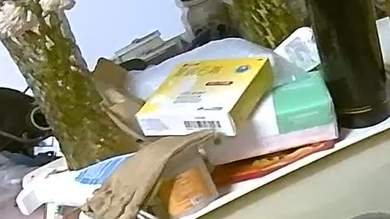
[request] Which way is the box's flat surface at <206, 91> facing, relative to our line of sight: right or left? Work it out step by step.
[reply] Normal (right, down, forward): (-0.33, -0.79, -0.51)
Result: left
